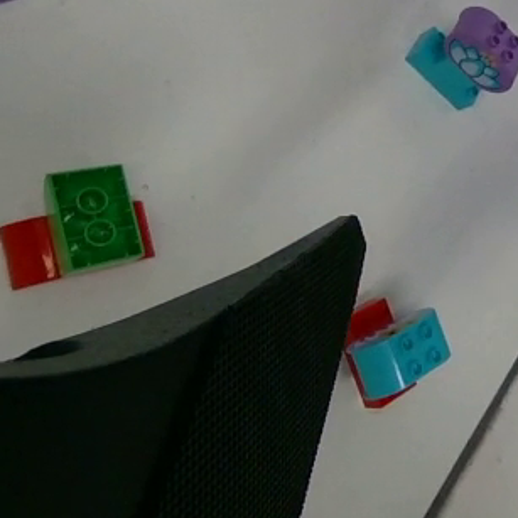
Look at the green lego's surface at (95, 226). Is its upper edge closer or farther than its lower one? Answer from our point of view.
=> farther
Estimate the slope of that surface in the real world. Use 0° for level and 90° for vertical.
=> 2°
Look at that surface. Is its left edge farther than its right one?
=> no
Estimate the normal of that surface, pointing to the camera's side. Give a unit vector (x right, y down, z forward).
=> (0.37, -0.10, -0.92)
